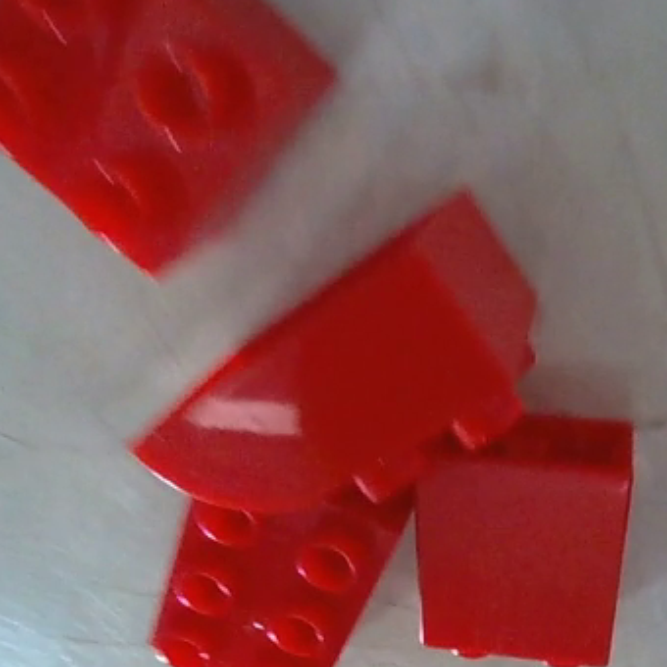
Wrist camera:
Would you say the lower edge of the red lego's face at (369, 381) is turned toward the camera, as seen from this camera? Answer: Nope.
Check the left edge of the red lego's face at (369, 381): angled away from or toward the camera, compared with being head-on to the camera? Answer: Away.
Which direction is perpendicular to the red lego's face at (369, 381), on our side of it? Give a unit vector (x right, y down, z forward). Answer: [-0.19, 0.35, -0.92]
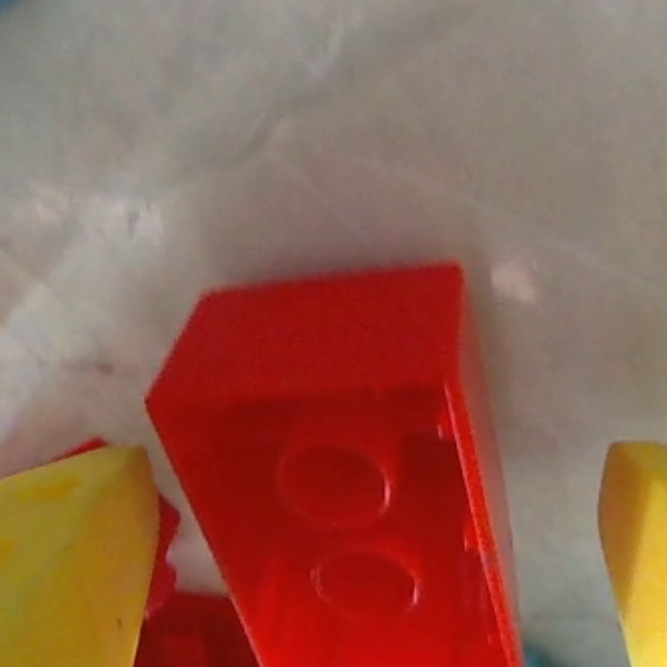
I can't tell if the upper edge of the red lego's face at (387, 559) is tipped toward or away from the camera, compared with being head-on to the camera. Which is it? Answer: Toward.
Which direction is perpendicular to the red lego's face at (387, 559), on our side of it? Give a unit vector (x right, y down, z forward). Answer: [-0.14, 0.56, -0.82]
